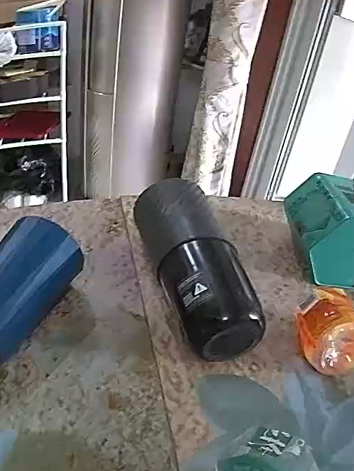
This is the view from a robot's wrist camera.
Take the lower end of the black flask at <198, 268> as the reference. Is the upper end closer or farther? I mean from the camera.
farther
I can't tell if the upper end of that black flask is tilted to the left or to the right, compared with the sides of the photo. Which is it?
to the left
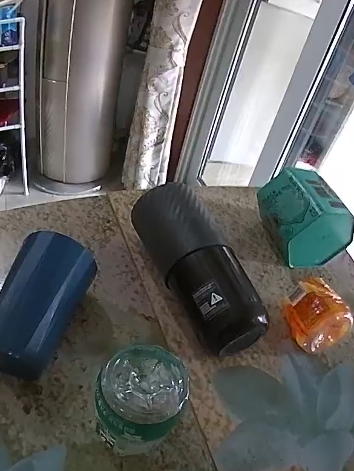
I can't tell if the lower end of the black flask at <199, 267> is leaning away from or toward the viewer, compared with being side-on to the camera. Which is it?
toward the viewer
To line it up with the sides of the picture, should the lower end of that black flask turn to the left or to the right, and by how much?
turn it to the left by 30 degrees
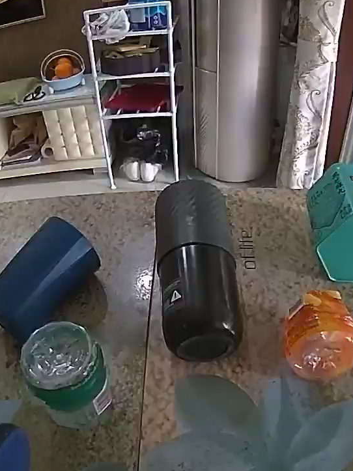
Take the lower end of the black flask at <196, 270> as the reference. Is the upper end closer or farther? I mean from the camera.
farther
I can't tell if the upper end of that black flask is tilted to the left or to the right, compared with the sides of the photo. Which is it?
to the left
